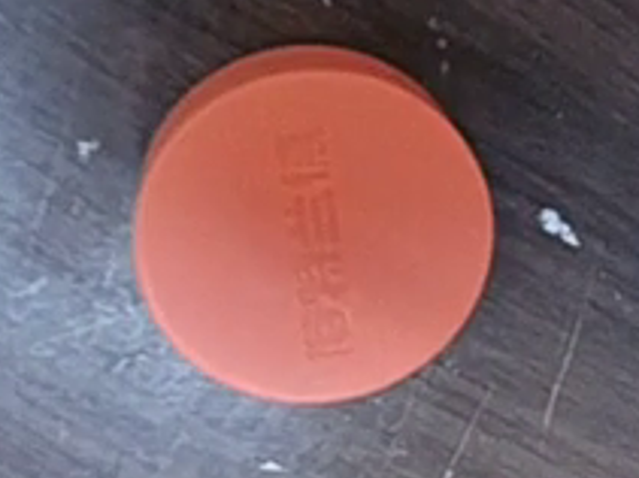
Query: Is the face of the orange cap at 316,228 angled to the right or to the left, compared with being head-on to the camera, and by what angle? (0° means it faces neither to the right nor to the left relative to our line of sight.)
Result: Right by 7°.
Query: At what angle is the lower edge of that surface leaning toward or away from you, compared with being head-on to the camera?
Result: Away by 21°.
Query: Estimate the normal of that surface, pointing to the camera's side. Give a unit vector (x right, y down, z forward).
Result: (0.11, 0.37, -0.92)
